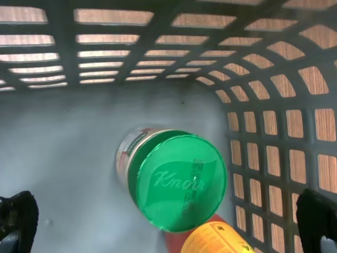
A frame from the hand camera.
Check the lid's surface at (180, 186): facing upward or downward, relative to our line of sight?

downward

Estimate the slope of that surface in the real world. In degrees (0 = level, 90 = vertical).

1°

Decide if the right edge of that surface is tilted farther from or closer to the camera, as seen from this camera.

farther from the camera

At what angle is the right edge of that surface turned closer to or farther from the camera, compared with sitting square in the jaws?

19° farther from the camera

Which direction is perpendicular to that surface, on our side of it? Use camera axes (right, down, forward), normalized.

[0.32, 0.08, -0.94]

